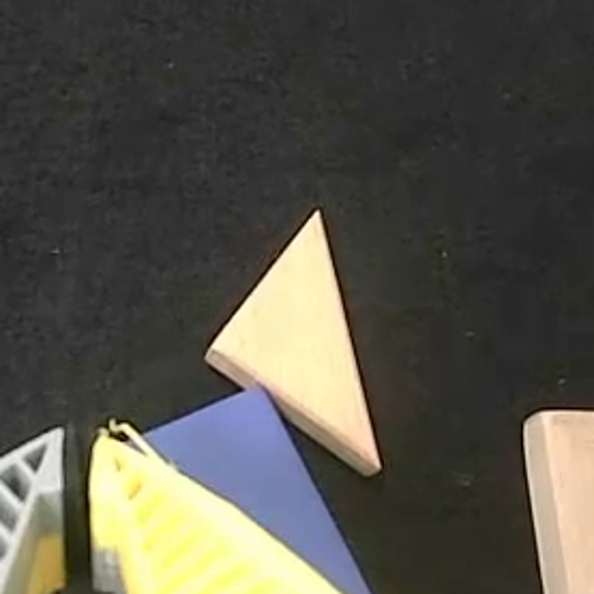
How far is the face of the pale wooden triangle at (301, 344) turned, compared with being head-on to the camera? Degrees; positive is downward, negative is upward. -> -21
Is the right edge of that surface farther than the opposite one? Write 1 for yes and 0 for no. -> 1
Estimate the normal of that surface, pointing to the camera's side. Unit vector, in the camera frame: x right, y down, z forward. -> x=0.24, y=-0.39, z=-0.89
